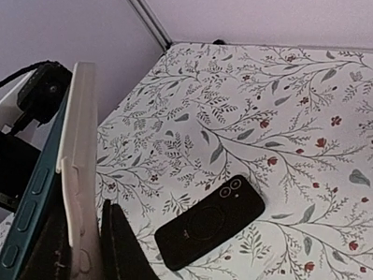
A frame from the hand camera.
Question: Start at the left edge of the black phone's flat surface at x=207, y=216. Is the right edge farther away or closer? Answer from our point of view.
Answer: Closer

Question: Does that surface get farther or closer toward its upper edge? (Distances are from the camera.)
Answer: Farther

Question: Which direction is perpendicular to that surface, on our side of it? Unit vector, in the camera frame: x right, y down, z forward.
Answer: (-0.43, -0.59, -0.68)

